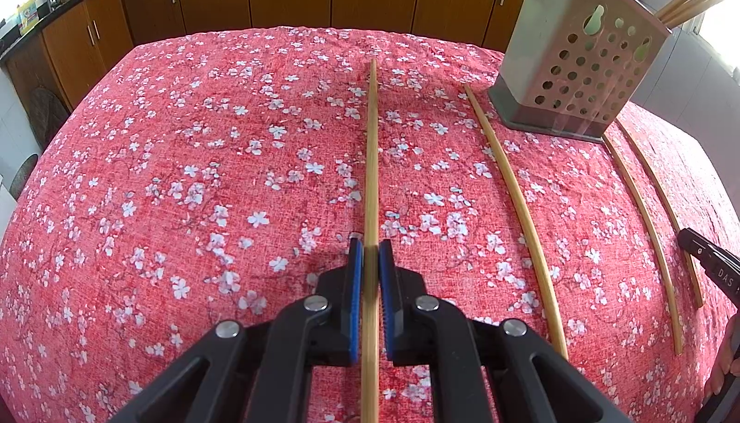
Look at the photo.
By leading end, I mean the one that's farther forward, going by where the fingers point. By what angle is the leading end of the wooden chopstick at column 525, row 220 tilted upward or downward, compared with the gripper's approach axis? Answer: 36° upward
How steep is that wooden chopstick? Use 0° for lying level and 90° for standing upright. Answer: 1°
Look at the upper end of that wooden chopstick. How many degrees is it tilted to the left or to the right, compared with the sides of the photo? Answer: 19° to the left
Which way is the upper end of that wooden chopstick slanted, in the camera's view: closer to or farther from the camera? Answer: farther from the camera
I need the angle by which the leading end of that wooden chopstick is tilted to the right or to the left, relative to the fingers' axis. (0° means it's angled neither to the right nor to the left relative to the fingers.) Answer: 3° to the left
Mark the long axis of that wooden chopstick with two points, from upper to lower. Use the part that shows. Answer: column 465, row 85 and column 562, row 361
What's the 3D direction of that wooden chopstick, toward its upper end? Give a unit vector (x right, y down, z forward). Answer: (-0.05, -0.84, 0.53)
